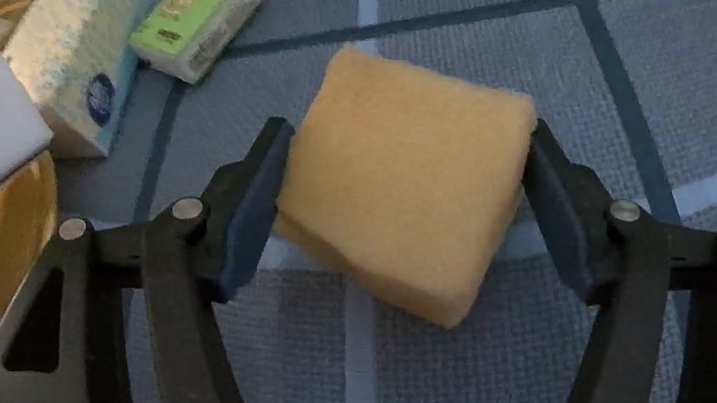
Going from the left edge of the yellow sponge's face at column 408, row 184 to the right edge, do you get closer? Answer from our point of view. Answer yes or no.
yes
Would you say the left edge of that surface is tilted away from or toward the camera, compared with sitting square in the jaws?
away
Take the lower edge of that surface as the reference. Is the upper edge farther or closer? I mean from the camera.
farther
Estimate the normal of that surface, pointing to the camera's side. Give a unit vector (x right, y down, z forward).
(-0.30, -0.28, -0.91)
